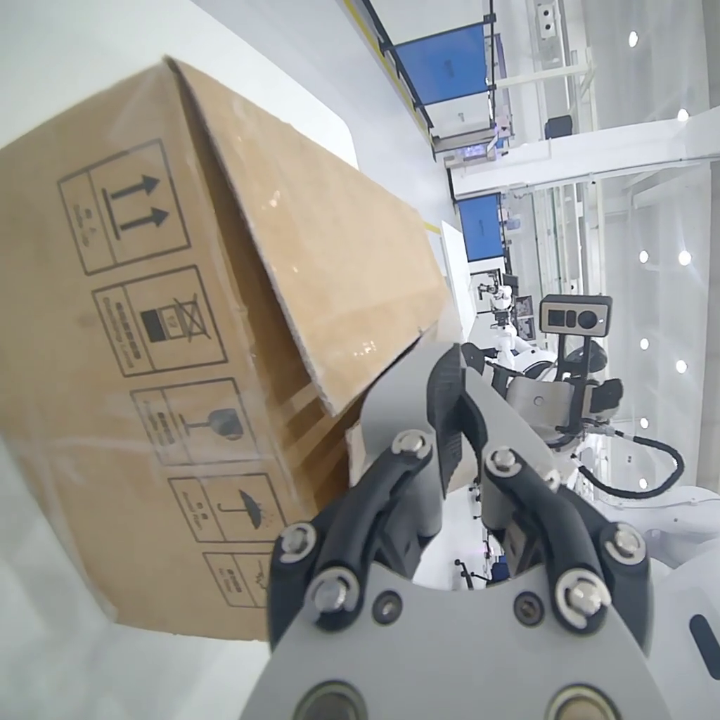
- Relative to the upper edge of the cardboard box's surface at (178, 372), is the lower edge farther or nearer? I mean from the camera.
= farther
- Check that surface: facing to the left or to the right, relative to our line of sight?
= left
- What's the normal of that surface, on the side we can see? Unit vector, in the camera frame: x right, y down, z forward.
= (-0.36, 0.28, -0.89)
